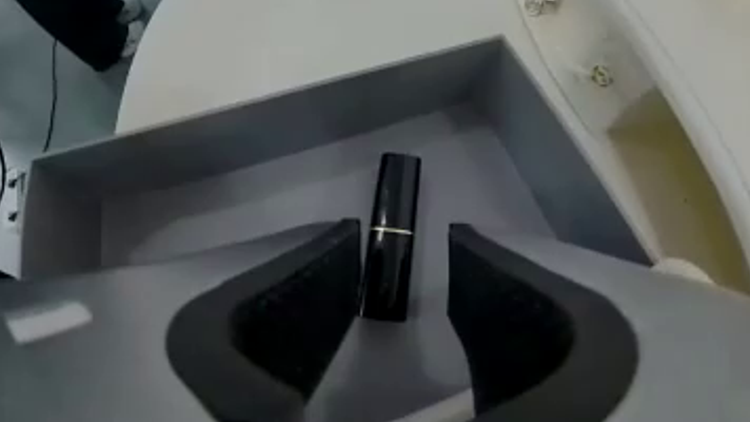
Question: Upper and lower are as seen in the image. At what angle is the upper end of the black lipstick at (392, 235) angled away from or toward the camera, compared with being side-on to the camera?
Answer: Away from the camera by 1°

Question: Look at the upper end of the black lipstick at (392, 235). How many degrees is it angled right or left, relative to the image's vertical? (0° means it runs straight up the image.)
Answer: Right by 4°

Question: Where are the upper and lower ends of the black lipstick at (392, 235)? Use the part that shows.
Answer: (398, 153) and (385, 321)

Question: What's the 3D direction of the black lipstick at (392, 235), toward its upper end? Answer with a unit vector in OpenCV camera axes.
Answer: [0.09, -0.99, 0.08]

